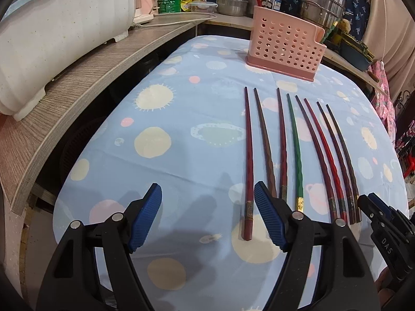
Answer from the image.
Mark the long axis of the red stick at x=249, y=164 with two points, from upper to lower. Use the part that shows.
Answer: x=245, y=86 and x=247, y=240
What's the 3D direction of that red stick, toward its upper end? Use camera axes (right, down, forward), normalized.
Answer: x=0.13, y=-0.84, z=0.52
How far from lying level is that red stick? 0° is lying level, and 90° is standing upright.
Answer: 0 degrees
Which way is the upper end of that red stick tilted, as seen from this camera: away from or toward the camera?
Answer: away
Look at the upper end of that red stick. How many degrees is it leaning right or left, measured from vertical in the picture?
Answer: left by 1 degree
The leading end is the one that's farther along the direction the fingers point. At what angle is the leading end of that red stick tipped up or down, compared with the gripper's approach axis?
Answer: up by 38 degrees
